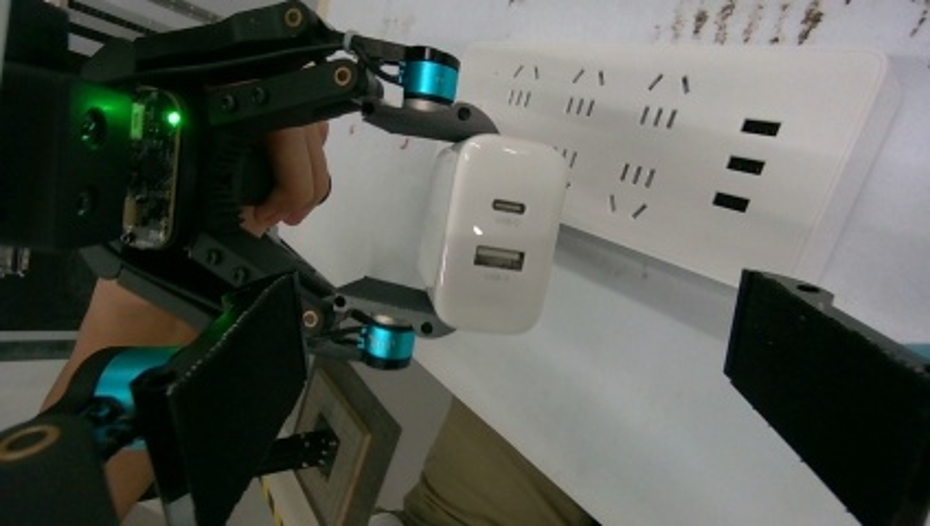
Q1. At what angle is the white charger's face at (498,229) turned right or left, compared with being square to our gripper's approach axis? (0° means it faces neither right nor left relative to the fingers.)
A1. right by 4 degrees

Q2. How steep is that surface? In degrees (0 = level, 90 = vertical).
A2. 55 degrees

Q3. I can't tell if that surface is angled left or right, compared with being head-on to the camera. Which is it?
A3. right

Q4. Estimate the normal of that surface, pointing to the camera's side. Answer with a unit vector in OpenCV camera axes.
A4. x=0.08, y=0.20, z=-0.98

